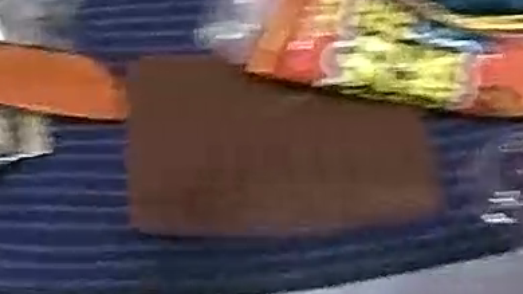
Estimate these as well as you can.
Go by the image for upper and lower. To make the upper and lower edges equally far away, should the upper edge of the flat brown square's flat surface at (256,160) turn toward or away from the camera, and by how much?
Turn it toward the camera by 21 degrees
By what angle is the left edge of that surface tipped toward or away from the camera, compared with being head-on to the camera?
0 degrees
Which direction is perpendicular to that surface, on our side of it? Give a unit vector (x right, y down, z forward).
x=0.00, y=-0.37, z=-0.93
